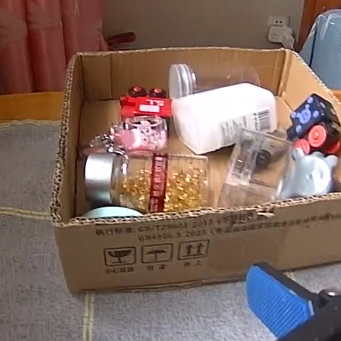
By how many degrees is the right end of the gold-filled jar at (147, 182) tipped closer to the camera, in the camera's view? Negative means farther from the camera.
-2

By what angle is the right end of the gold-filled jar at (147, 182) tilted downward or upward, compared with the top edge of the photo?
2° down

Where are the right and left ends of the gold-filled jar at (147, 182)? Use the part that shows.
(210, 185) and (83, 179)

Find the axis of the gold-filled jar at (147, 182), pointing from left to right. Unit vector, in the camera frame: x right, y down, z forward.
[1.00, 0.04, 0.09]

